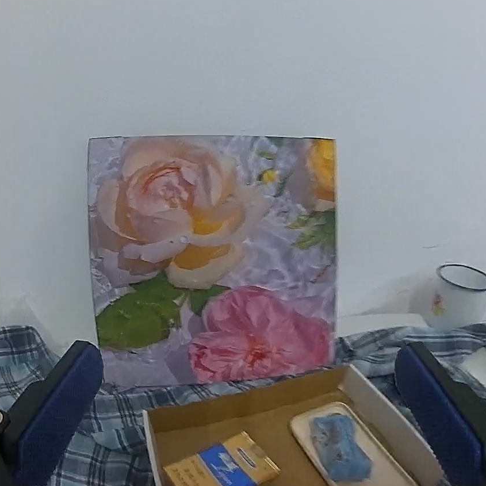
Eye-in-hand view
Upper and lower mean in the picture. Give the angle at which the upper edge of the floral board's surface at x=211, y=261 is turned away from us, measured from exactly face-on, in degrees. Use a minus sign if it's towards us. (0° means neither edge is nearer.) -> -6
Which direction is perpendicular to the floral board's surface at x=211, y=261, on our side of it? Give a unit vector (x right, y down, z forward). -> x=0.18, y=0.06, z=-0.98
